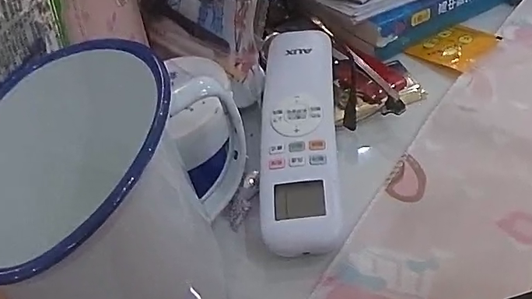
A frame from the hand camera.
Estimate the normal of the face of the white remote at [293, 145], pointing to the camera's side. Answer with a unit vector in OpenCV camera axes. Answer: [-0.18, -0.62, -0.76]
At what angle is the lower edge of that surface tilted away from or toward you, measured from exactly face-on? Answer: 39 deg toward
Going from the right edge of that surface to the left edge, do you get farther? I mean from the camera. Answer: Yes
